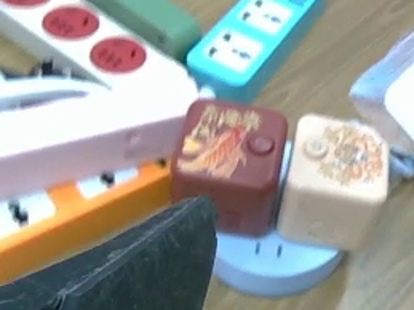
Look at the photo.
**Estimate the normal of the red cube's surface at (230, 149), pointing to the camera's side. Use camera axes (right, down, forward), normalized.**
(0.03, -0.58, -0.81)

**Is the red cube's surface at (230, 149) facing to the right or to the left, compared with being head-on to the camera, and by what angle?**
right by 4 degrees

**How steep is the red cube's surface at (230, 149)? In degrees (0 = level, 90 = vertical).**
2 degrees

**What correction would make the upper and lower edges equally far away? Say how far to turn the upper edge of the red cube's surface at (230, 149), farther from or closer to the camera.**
turn it closer to the camera by 36 degrees

